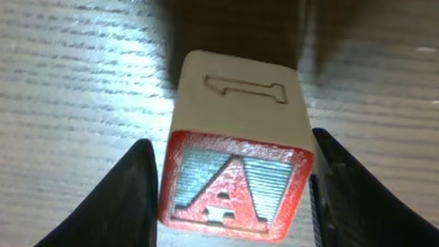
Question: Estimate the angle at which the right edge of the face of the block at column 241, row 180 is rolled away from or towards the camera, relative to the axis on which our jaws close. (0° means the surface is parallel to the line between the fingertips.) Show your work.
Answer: Normal (right, down, forward): [-0.01, 0.55, -0.84]
Line between the fingertips: [1.00, 0.01, -0.01]
Result: 0 degrees

